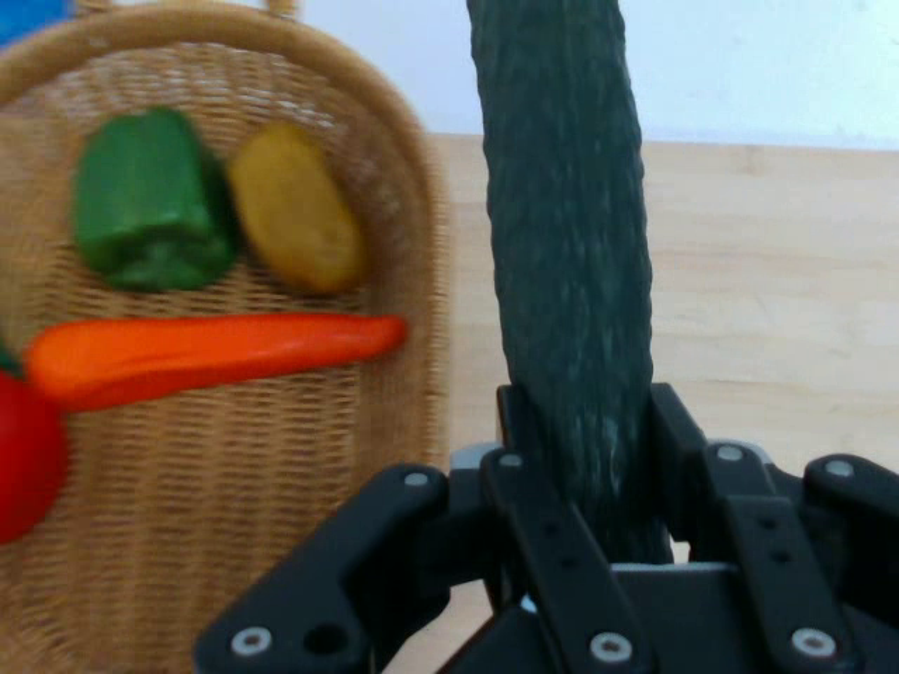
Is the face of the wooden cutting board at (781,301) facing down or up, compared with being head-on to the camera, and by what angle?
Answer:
27° up
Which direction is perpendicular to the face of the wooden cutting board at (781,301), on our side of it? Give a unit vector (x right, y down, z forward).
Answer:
(0.00, -0.39, -0.92)
